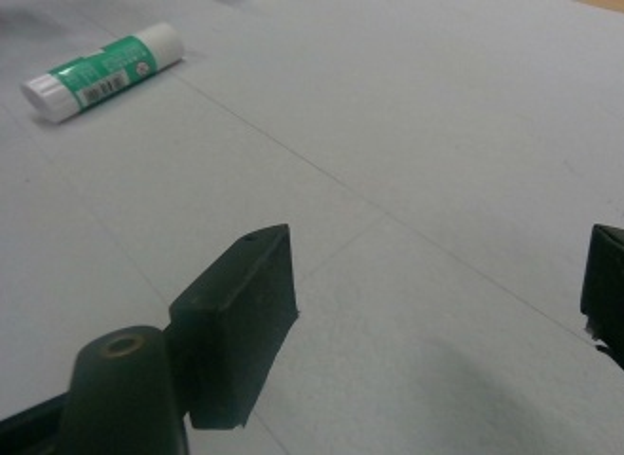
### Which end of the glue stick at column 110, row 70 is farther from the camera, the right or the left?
Right

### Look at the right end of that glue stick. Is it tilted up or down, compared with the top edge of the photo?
Up

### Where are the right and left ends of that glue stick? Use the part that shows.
column 179, row 35 and column 32, row 109

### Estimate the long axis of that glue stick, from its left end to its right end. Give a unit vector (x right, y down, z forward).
(0.58, -0.67, 0.47)

